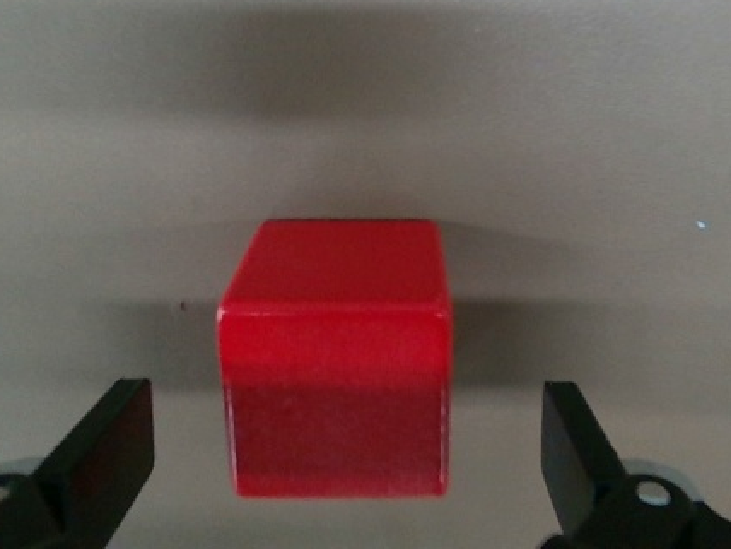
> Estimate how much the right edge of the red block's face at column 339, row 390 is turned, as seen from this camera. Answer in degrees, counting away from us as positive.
-4
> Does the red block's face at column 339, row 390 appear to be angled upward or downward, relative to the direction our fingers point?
down
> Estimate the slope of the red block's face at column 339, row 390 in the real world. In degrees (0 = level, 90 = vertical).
2 degrees
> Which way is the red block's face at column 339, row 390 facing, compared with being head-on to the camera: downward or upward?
down
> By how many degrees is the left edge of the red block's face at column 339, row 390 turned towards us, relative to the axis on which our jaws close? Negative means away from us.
0
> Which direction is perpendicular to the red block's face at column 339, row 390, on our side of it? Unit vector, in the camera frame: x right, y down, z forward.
x=-0.03, y=0.42, z=-0.91
